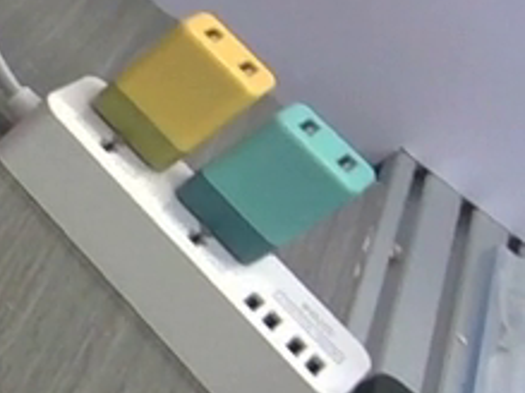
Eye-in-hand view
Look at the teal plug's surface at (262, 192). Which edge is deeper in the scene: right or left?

The left edge

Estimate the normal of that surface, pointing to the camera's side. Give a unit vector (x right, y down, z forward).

[-0.27, 0.29, -0.92]

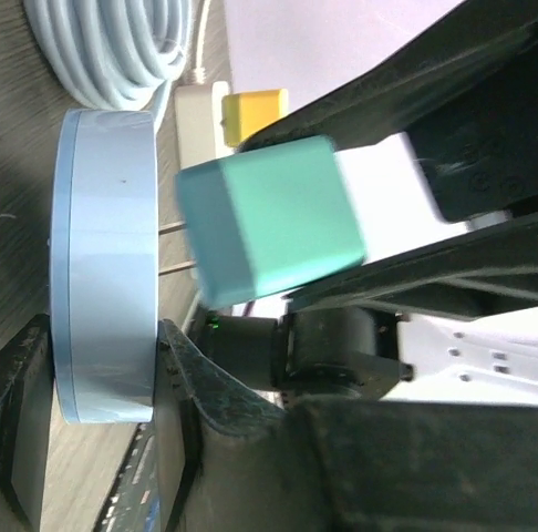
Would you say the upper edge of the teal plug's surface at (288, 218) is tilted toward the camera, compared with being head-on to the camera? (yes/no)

No

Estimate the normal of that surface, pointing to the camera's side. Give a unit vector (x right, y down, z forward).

[0.22, -0.19, -0.96]

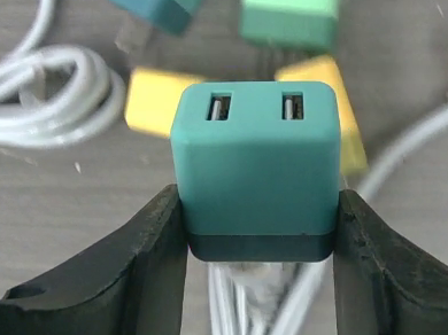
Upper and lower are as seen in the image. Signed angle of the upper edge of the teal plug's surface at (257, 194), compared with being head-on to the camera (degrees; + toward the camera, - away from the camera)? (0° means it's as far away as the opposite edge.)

38

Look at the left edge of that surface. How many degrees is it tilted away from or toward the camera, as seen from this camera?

Away from the camera by 5°

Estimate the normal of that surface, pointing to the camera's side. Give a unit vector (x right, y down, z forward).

[-0.12, 0.57, -0.81]

